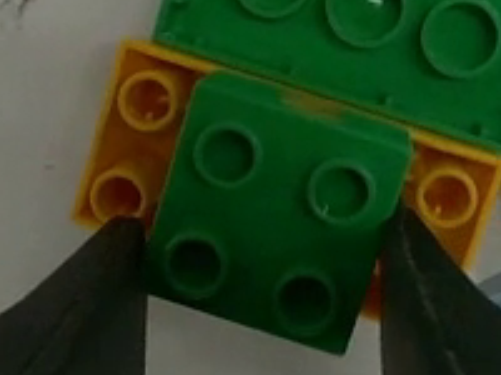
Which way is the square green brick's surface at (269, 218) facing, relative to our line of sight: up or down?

down

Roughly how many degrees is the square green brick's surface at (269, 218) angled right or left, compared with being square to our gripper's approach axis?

left by 2°

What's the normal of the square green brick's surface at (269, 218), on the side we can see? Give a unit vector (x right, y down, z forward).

(-0.08, 0.19, -0.98)

